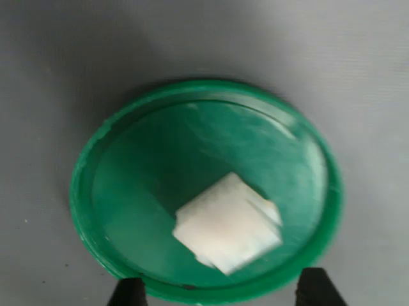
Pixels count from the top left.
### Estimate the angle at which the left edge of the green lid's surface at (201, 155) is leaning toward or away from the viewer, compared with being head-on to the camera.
1° away

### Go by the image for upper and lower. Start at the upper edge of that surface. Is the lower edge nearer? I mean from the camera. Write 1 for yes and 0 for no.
0

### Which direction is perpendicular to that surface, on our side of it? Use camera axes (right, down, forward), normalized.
[-0.01, 0.49, -0.87]

